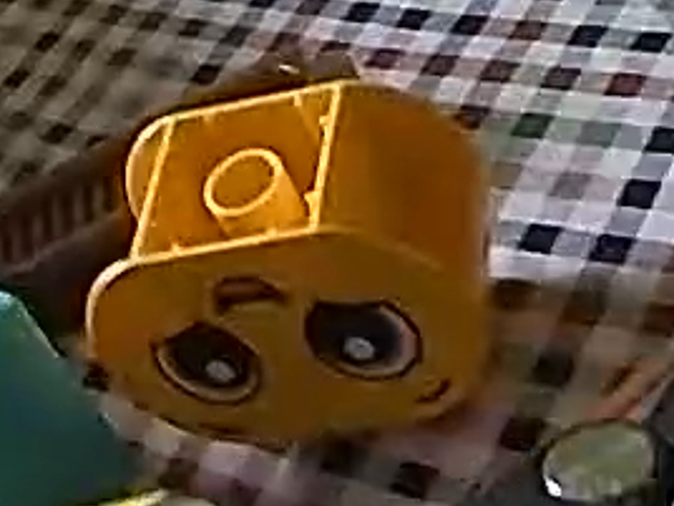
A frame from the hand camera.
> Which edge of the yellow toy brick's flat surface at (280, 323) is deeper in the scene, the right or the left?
The left edge.
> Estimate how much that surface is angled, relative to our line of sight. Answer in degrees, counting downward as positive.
47
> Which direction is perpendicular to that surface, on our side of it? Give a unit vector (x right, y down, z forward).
x=-0.15, y=0.69, z=-0.71
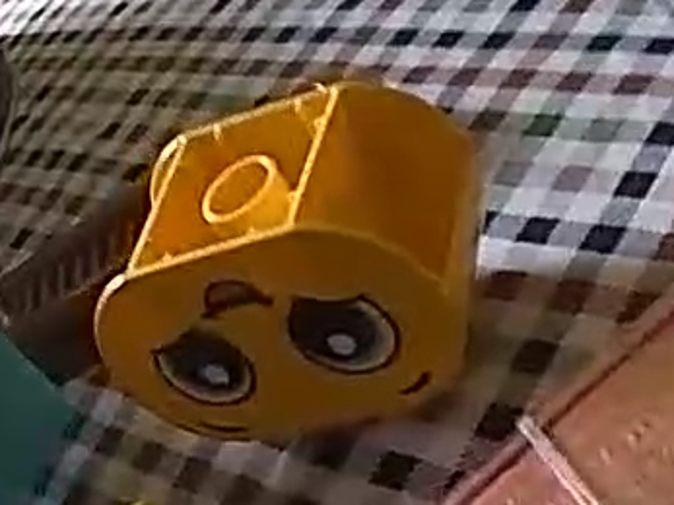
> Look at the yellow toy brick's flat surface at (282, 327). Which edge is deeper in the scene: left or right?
The left edge.
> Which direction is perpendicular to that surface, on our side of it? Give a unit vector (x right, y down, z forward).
x=-0.21, y=0.68, z=-0.70
